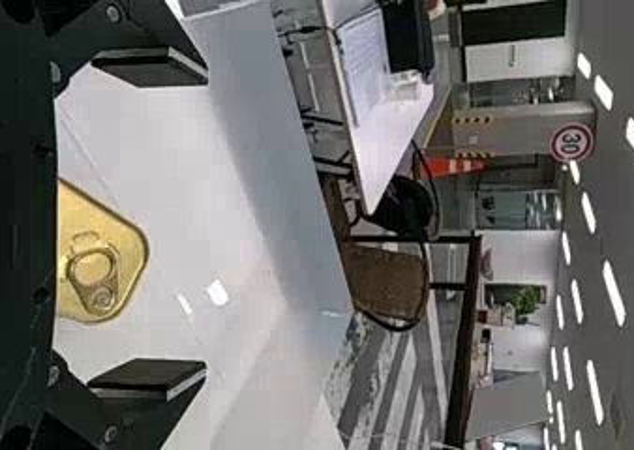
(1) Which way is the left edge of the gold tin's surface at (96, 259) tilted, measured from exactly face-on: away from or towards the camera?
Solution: Towards the camera.
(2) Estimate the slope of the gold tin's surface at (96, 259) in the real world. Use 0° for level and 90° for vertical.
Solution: 1 deg.
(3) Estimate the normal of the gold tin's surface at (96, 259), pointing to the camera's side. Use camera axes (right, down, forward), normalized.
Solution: x=0.89, y=-0.02, z=-0.45
